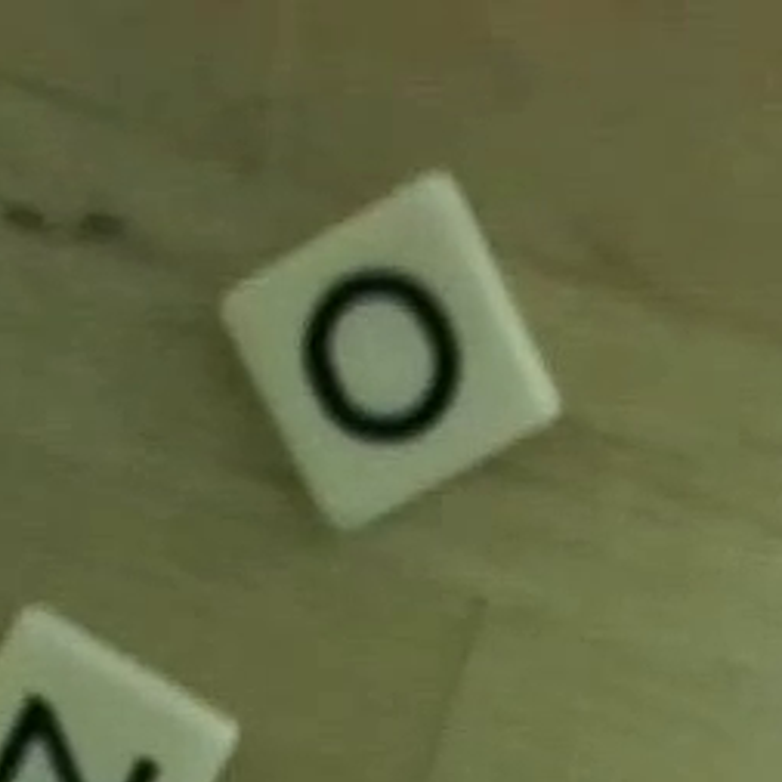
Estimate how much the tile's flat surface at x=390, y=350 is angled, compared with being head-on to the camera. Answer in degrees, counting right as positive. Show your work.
Normal (right, down, forward): [-0.12, -0.07, -0.99]
Result: -7
